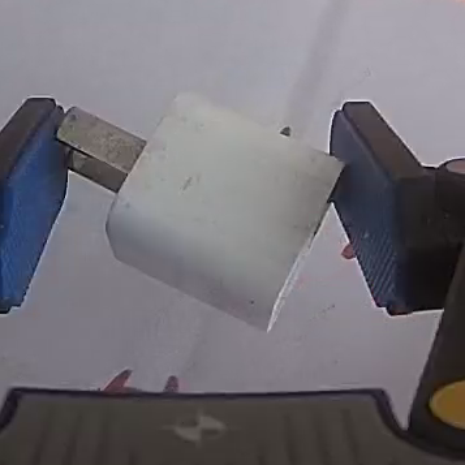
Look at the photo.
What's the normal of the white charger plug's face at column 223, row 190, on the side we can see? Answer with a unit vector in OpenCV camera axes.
(0.03, -0.30, -0.95)

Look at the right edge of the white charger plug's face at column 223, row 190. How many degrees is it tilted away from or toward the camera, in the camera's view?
1° away from the camera

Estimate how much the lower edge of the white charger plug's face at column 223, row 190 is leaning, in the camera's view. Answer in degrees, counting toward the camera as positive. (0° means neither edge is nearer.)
20

